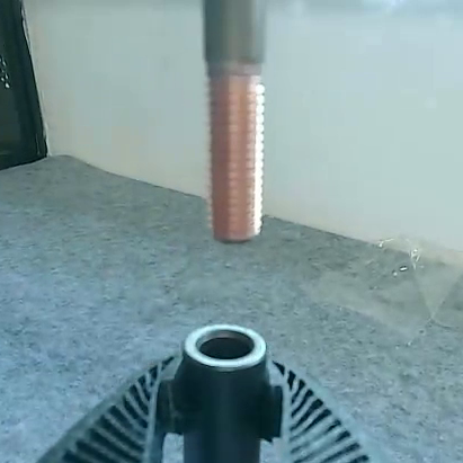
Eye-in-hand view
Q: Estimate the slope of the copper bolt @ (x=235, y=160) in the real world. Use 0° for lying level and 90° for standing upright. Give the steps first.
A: Ends: upper (x=234, y=72); lower (x=237, y=241)
Axis, lower to upper (right, down, forward): (-0.02, -0.96, -0.29)
Up: (-0.01, -0.91, -0.41)
Result: 82°.
